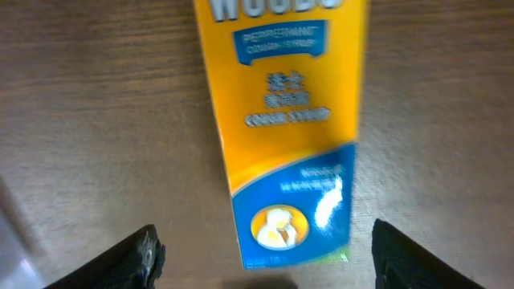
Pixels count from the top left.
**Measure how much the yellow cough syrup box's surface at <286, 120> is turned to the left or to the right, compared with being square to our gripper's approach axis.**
0 deg

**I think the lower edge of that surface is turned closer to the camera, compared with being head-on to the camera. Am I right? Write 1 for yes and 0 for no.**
0

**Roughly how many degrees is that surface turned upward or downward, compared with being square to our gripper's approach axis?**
down by 1 deg

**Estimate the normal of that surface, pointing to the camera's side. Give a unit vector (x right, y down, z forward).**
(0.00, 0.43, -0.90)

